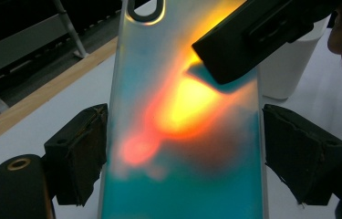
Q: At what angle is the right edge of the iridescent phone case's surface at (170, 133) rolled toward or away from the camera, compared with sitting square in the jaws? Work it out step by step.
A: Normal (right, down, forward): (-0.04, -0.19, -0.98)
Line between the fingertips: (1.00, 0.00, 0.03)
Result: toward by 4°
